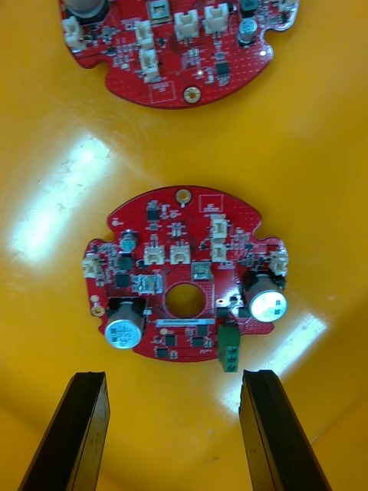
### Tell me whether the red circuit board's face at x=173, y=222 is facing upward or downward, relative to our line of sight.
Down.

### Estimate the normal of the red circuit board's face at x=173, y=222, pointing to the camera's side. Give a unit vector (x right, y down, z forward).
(0.01, 0.38, -0.93)

